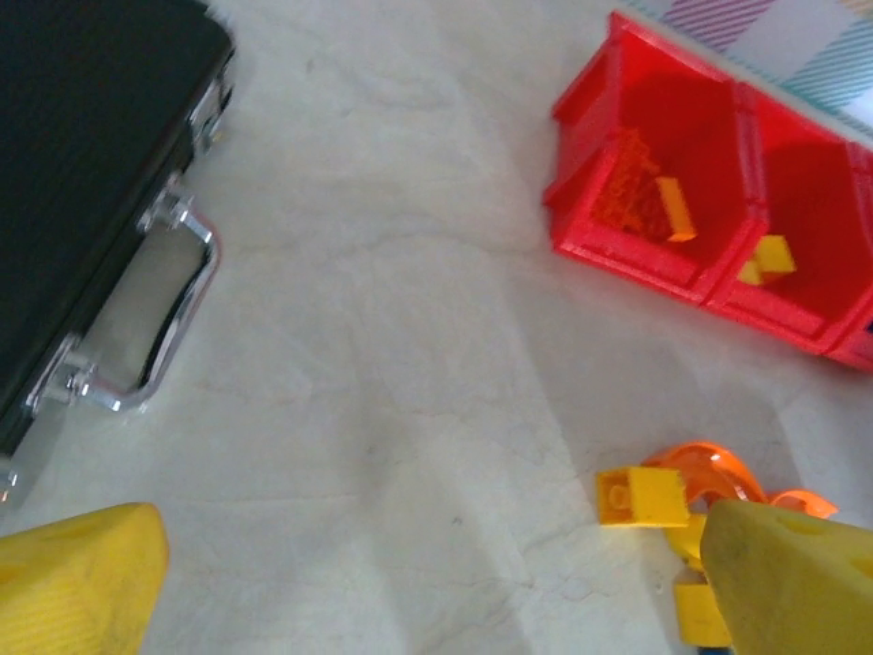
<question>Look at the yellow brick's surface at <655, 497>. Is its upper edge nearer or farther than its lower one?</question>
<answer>farther</answer>
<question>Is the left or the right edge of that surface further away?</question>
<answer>right</answer>
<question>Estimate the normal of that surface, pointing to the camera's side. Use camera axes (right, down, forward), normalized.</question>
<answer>[0.34, -0.39, -0.86]</answer>
